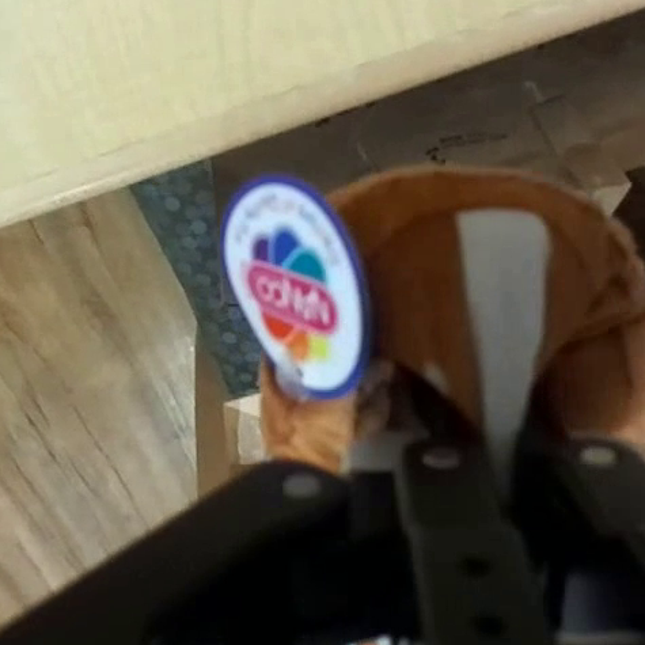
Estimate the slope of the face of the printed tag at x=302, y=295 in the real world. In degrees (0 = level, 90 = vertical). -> 52 degrees
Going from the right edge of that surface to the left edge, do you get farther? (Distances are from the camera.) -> yep
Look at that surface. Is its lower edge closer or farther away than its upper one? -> farther away
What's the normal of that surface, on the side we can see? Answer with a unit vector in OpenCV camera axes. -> (-0.71, 0.23, -0.66)
